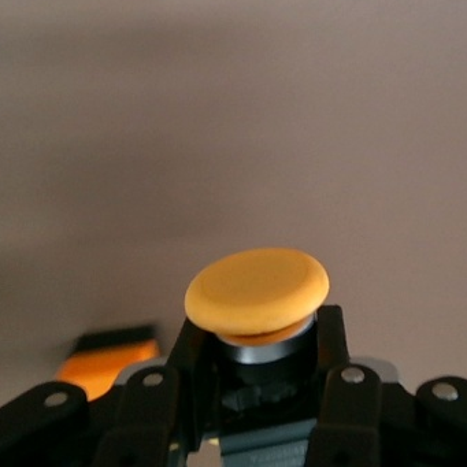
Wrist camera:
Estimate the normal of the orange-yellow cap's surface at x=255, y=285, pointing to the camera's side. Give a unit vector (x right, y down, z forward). [-0.10, -0.88, -0.46]
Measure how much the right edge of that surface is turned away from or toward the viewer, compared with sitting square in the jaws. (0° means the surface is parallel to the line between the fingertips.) 3° toward
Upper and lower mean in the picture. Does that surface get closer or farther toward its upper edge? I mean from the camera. farther
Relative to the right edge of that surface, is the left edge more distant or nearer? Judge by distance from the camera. more distant
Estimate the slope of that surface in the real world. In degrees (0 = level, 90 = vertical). 87°
